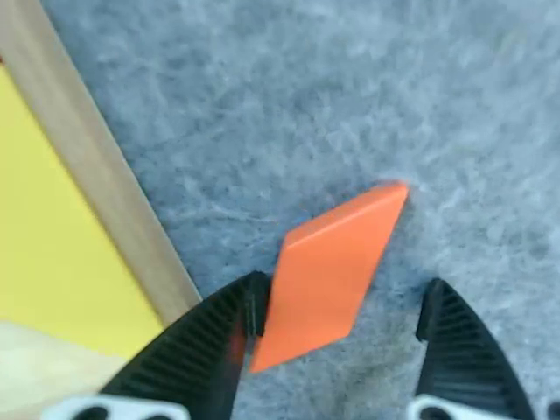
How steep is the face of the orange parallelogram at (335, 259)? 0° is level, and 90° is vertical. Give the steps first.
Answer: Normal (right, down, forward): (-0.05, 0.42, -0.91)
Up: (-0.04, 0.43, -0.90)
Result: 1 degree
